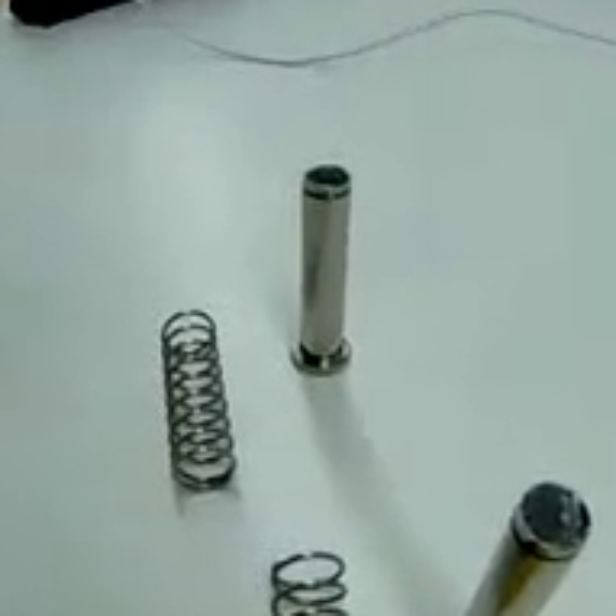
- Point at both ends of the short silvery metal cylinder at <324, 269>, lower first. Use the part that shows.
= <321, 372> and <326, 165>
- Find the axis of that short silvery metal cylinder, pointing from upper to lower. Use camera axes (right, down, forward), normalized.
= [0.00, 0.76, 0.65]
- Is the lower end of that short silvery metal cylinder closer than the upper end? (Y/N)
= N
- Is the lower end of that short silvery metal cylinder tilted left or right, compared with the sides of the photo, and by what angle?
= 2 degrees left
